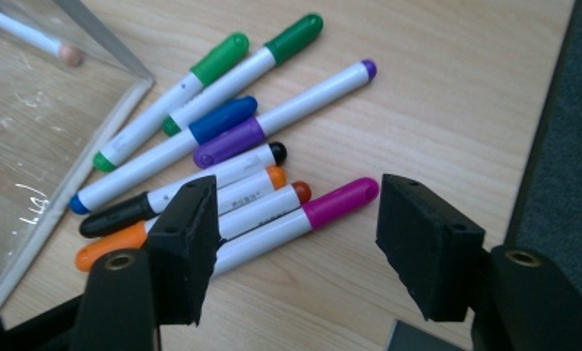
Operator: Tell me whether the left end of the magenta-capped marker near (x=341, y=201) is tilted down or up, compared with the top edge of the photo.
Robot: down
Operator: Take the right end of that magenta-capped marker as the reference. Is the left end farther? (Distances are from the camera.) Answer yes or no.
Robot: no
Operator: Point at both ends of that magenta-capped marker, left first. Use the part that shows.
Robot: (x=307, y=218) and (x=377, y=184)
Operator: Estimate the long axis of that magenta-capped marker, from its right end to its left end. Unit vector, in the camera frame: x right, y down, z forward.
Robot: (-0.90, 0.42, -0.11)
